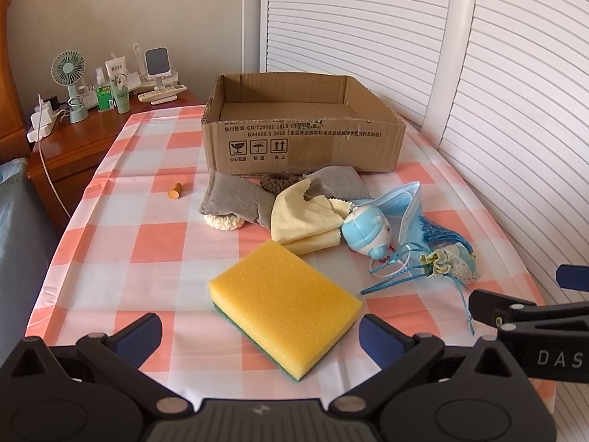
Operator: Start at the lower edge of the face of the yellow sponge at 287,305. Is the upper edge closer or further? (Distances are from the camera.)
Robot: Further
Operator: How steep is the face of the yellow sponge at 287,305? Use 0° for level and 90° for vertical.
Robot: 2 degrees
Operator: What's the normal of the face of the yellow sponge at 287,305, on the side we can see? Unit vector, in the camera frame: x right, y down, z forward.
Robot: [0.05, -0.74, -0.67]
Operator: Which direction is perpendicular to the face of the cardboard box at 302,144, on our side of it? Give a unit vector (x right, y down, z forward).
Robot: [0.15, 0.68, -0.72]
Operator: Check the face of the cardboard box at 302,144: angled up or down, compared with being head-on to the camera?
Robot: Down
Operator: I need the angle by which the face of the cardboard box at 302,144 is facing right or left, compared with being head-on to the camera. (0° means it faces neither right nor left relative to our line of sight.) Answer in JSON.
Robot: {"direction": "right", "degrees": 12}
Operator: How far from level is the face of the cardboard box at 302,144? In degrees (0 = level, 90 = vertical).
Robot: 90 degrees
